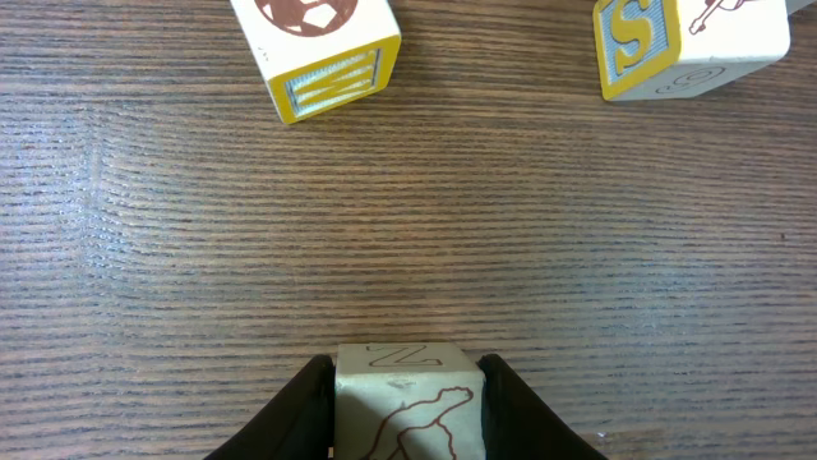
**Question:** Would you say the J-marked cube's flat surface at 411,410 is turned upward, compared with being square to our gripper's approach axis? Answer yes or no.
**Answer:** yes

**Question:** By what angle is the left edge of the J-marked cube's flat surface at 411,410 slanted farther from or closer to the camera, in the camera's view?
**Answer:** closer to the camera by 5°

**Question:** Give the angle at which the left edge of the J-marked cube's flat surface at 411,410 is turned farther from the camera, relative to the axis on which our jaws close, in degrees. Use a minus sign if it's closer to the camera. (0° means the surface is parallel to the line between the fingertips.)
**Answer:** -5

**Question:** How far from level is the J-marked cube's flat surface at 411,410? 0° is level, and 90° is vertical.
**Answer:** 4°

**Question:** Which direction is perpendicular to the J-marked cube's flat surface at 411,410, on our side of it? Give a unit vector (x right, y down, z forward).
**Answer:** (0.08, -0.03, -1.00)

